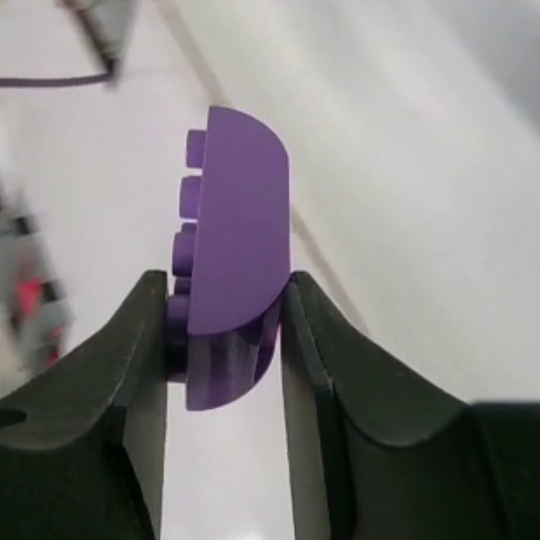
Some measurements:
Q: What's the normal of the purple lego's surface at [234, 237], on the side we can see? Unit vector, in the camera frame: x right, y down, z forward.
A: x=0.16, y=-0.55, z=-0.82
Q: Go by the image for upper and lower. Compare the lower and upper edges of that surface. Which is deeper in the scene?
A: upper
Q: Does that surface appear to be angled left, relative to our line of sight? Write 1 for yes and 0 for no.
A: 0
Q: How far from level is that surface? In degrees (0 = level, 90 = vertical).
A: 80 degrees
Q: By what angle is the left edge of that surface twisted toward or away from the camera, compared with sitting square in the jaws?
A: toward by 7 degrees
